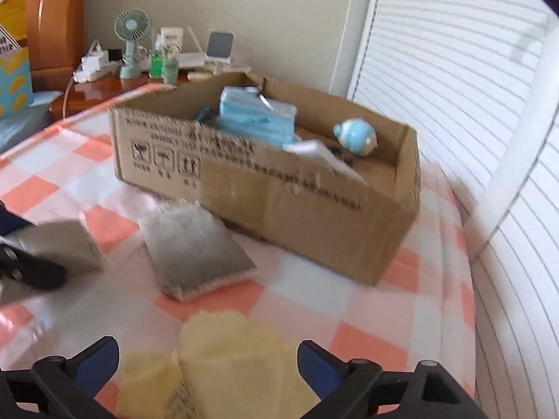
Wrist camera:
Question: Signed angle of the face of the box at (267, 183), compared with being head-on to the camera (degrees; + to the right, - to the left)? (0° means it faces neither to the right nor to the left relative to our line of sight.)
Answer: -25

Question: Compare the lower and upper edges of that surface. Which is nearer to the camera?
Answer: upper

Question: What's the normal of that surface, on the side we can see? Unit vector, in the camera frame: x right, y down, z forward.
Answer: (-0.36, 0.47, -0.80)

